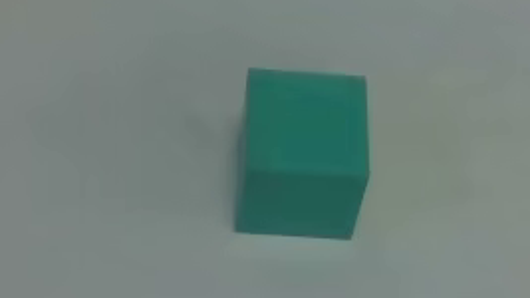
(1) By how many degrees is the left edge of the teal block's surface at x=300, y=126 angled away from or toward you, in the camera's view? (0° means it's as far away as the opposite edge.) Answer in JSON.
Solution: {"direction": "toward", "degrees": 8}
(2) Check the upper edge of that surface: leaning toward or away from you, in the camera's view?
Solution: away
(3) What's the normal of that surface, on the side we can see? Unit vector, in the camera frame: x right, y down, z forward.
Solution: (0.09, -0.56, -0.83)
